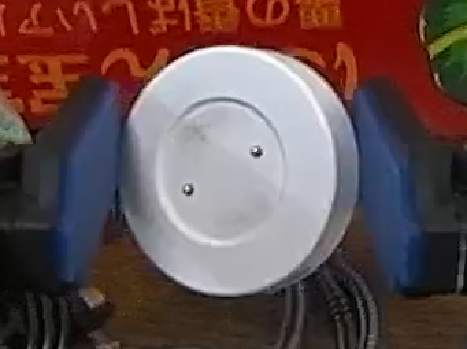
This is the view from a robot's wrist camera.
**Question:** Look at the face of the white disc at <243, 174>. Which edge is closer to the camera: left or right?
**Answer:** The right edge

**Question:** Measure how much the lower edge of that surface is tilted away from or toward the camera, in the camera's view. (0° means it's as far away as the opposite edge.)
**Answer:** Away from the camera by 3°

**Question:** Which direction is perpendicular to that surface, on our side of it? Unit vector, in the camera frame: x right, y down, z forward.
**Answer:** [-0.28, 0.04, -0.96]

